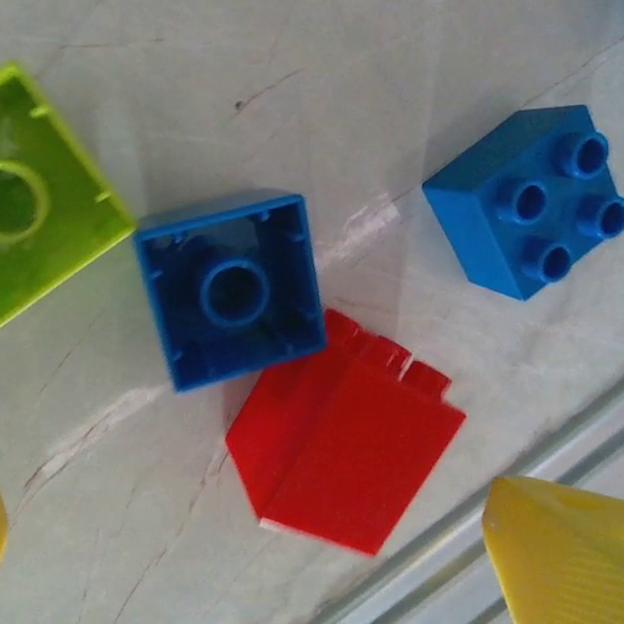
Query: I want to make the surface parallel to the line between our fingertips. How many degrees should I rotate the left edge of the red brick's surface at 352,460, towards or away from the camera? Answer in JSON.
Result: {"turn": "away", "degrees": 11}
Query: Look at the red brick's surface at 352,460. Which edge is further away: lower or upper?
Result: Lower
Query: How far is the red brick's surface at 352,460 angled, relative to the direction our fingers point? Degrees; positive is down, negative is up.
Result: -10
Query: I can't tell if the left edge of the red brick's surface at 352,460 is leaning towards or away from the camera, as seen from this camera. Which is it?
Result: Towards
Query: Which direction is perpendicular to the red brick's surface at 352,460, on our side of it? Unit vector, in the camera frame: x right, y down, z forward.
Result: [0.33, 0.27, -0.91]
